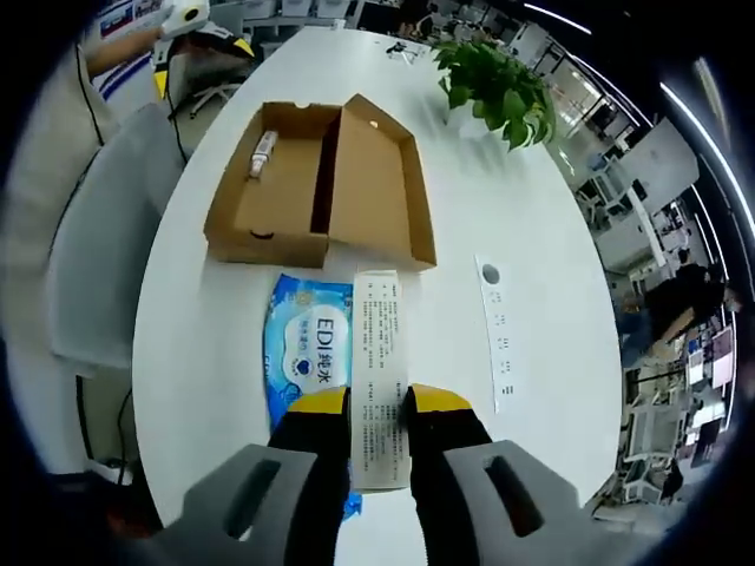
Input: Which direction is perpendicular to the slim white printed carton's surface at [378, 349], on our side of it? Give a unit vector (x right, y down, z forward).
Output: x=0.06, y=-0.51, z=-0.86
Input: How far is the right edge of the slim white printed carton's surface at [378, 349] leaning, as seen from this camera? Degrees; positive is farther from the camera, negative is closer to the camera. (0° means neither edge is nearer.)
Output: 3
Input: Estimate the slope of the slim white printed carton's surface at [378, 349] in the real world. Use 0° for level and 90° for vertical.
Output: 15 deg
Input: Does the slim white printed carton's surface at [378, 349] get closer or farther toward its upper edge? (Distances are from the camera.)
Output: farther
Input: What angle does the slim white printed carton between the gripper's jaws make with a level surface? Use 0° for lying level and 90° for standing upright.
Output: 7 deg
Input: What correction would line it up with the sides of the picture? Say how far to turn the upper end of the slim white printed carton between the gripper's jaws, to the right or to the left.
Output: turn it right by 1 deg
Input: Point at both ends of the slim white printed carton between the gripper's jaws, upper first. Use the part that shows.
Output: [377, 270] and [381, 493]
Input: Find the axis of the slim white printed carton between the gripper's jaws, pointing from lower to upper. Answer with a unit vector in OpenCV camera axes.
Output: x=-0.01, y=-0.89, z=0.46
